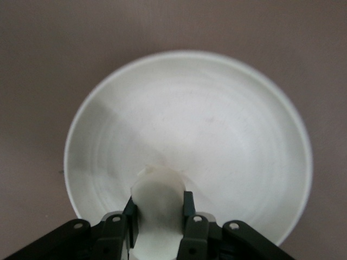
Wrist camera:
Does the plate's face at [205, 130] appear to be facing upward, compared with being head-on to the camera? nope
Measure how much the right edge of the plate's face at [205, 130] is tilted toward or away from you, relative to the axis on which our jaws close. toward me by 5 deg
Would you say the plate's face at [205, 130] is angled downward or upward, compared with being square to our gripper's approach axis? downward
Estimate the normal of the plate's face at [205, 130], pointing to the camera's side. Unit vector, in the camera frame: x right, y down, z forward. [-0.09, 0.24, -0.97]
